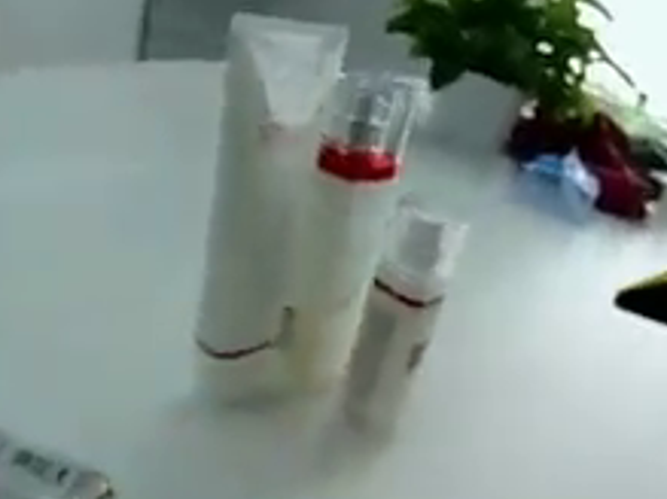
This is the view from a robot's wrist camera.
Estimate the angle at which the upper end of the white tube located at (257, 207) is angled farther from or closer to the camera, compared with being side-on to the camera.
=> 21° closer
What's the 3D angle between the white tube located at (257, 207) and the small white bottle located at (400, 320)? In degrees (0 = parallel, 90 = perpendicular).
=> 3°
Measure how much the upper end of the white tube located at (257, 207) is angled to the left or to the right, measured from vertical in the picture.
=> 10° right
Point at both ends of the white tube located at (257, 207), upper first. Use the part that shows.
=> (292, 18) and (226, 400)
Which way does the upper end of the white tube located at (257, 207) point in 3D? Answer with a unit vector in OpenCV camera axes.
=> [0.21, -0.90, -0.37]
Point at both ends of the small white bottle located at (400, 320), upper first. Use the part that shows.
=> (435, 213) and (363, 428)
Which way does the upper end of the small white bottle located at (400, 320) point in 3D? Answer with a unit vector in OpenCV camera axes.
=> [0.24, -0.92, -0.32]
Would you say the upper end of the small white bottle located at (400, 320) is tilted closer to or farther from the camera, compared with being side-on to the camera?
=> Closer
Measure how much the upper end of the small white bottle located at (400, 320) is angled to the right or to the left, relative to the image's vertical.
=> 18° right
